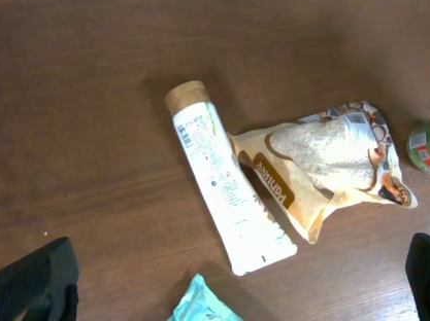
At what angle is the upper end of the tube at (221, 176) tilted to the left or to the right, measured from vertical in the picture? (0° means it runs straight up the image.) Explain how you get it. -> Ends: upper (179, 86); lower (264, 269)
Result: 25 degrees to the left
